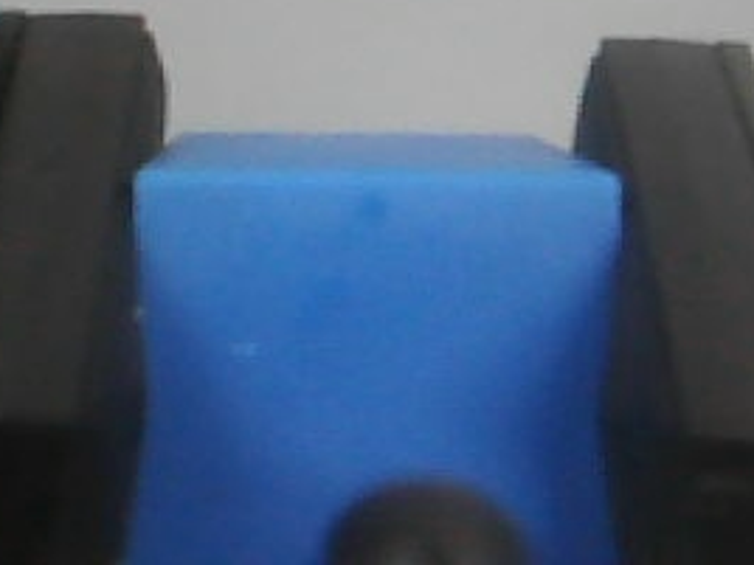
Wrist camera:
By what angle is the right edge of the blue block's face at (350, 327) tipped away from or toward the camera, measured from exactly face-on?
3° toward

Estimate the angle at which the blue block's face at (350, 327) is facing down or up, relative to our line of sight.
14° down

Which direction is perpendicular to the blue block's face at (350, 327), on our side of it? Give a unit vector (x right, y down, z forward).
[-0.03, 0.21, -0.98]

